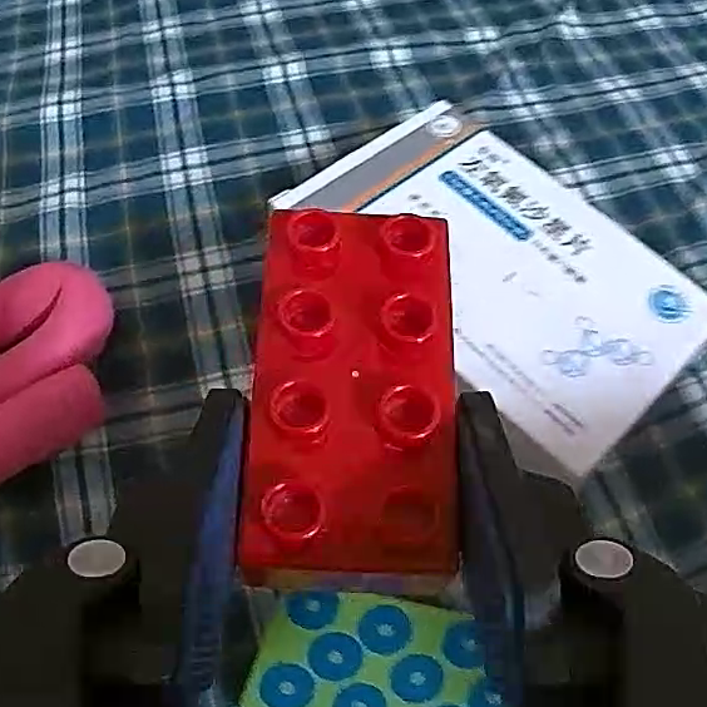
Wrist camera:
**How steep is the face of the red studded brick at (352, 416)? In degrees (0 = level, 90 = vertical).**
8°

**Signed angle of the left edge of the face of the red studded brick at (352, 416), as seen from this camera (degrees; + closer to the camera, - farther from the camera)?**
4

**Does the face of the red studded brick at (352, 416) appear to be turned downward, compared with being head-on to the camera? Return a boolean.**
false

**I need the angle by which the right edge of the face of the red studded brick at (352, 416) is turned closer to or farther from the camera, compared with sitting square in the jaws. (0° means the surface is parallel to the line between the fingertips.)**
2° farther from the camera

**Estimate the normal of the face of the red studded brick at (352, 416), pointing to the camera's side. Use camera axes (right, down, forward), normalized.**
(0.06, -0.41, -0.91)

